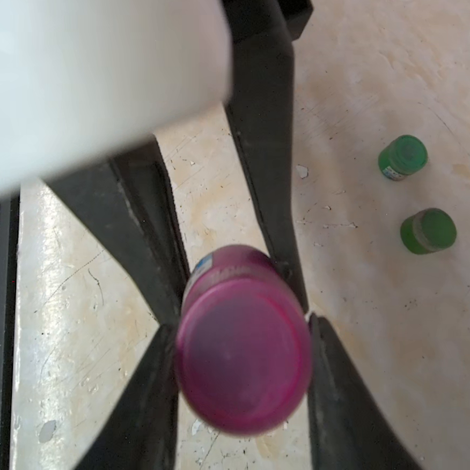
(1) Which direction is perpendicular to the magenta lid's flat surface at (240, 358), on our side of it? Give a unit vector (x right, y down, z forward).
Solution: (-0.03, 0.12, -0.99)
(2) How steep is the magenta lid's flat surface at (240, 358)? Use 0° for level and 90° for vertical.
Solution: 19°
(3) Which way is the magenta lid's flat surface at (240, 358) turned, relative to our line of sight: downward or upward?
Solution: down
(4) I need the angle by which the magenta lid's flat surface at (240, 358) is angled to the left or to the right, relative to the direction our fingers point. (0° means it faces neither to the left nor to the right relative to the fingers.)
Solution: left by 1°
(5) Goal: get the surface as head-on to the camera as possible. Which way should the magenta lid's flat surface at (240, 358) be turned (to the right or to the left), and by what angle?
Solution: turn it right by 1°
